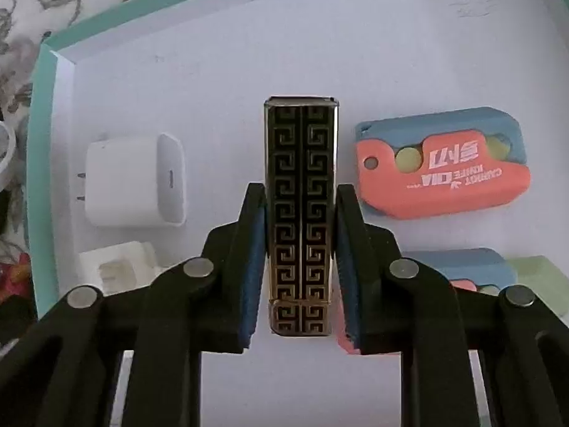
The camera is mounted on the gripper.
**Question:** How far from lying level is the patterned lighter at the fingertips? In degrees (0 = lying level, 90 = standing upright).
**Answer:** 22 deg

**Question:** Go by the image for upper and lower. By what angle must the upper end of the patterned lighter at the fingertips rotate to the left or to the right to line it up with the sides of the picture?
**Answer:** turn it 2 deg left

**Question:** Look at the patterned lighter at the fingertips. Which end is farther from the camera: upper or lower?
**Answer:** lower

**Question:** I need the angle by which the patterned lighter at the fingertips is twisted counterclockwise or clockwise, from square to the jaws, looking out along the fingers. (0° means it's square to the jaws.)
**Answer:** 1 deg CW

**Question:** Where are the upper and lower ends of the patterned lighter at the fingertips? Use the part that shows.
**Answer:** [302, 95] and [294, 337]

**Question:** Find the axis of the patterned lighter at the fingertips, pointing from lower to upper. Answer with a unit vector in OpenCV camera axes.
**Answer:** (0.02, -0.95, -0.32)

